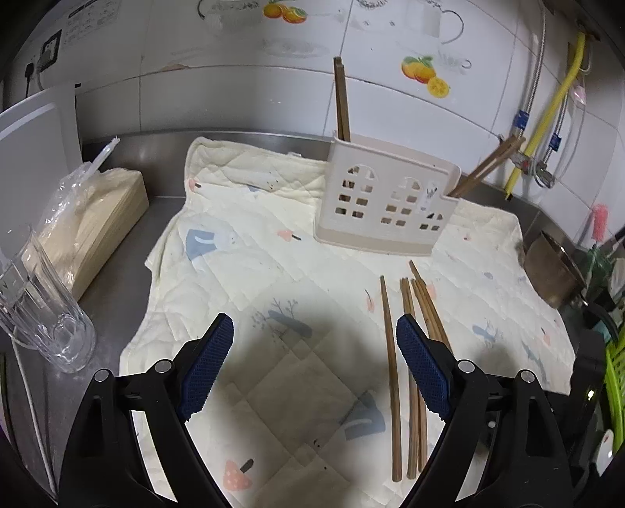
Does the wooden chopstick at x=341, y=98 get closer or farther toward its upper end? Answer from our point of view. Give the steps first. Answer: Ends: upper x=338, y=56; lower x=344, y=141
Axis, lower to upper (right, down, forward): (-0.13, -0.45, -0.88)
Result: Closer.
